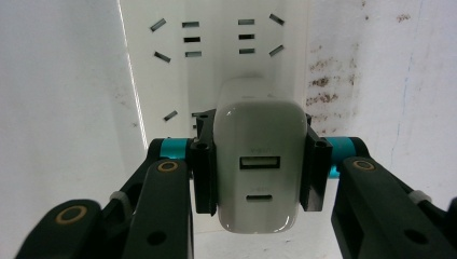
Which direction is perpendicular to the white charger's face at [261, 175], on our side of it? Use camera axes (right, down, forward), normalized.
(0.06, 0.29, -0.95)
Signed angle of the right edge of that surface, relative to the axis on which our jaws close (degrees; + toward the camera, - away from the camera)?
-3
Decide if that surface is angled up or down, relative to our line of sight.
down
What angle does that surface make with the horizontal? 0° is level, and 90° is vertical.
4 degrees
